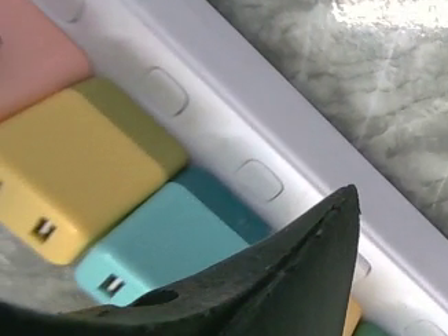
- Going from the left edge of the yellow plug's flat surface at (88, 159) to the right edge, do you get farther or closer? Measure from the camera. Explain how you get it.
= Normal (right, down, forward): [0.39, -0.40, -0.83]
Result: Farther
